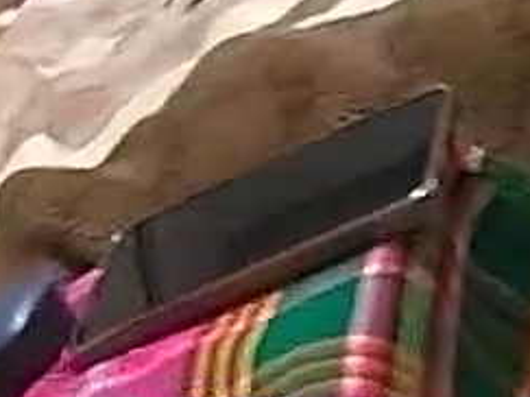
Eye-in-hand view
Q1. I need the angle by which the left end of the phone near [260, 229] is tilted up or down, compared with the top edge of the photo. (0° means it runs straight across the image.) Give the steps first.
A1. Ends: left [63, 330]; right [464, 136]
Result: 26° down.

